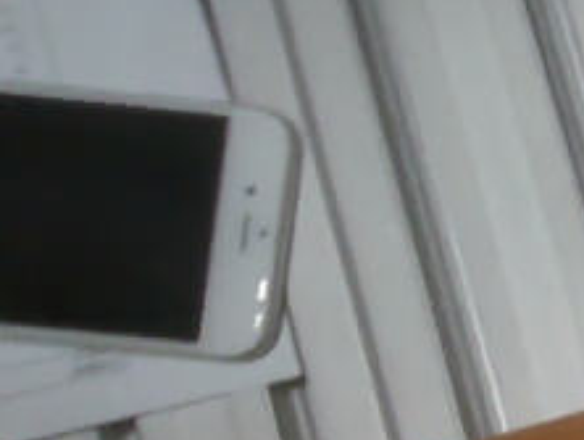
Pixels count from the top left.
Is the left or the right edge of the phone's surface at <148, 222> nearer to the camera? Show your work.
Normal (right, down, forward): (-0.38, -0.16, -0.91)
Result: right
